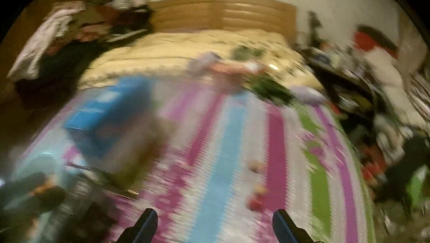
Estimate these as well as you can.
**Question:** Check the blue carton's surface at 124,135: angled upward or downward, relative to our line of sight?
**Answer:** downward

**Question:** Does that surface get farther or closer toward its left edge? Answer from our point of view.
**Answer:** closer

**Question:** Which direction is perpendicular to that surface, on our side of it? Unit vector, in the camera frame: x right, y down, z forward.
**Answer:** [0.96, 0.19, -0.21]

